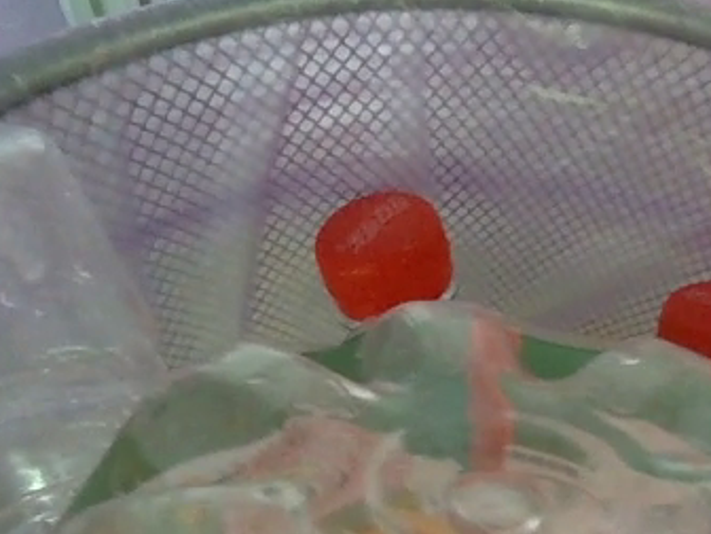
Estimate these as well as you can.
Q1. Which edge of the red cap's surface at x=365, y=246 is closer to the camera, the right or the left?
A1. Left.

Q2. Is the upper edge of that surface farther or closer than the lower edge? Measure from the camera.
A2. Closer.

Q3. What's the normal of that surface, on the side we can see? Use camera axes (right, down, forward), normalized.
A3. (0.19, 0.54, -0.82)

